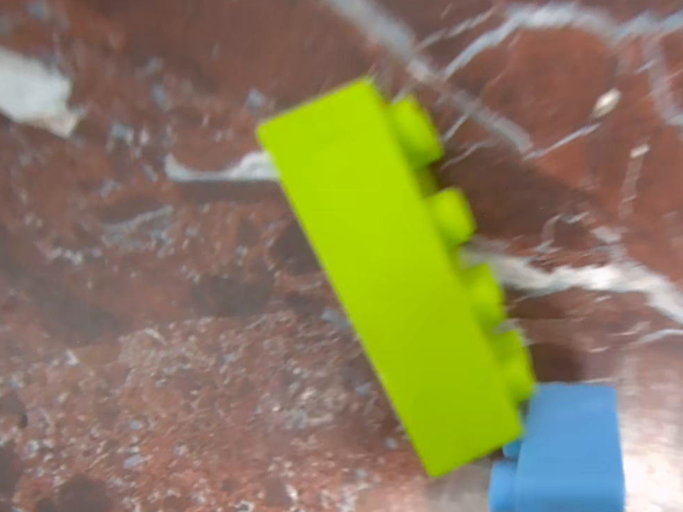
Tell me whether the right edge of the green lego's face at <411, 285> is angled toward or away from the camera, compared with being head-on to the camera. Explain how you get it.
Normal (right, down, forward): [-0.30, 0.13, -0.95]
Result: Toward.
